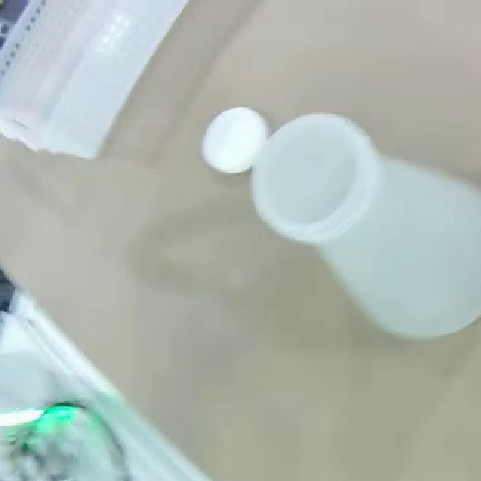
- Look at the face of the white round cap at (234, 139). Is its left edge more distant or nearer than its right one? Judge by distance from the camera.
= more distant
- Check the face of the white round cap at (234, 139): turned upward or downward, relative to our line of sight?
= up
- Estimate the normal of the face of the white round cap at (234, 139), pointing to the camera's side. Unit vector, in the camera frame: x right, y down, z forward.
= (-0.52, -0.14, -0.84)
